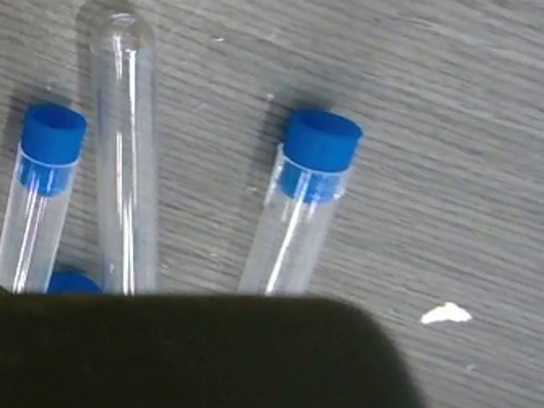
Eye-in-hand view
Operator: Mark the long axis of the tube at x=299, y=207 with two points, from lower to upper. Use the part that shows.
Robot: x=269, y=302 and x=329, y=112
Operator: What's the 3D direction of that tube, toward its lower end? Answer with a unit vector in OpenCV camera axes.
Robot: (-0.22, 0.80, 0.56)
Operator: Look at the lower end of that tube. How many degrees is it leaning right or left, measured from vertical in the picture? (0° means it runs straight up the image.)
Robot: 17 degrees left
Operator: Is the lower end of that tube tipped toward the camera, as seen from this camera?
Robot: no
